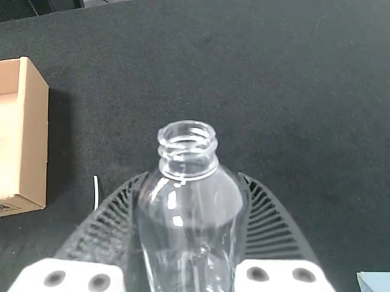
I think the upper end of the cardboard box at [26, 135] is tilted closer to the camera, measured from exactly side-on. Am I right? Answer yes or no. No.
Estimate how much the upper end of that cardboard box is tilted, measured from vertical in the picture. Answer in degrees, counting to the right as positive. -1
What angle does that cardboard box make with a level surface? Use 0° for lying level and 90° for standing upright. 1 degree.
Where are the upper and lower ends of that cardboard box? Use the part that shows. [25, 56] and [27, 213]
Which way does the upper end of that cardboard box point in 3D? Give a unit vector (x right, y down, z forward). (-0.28, -0.87, 0.42)
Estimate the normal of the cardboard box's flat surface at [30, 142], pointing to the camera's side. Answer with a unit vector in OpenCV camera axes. (0.98, -0.19, 0.08)
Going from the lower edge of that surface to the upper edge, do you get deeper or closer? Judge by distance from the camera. Deeper.
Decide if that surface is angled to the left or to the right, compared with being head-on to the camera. Right.
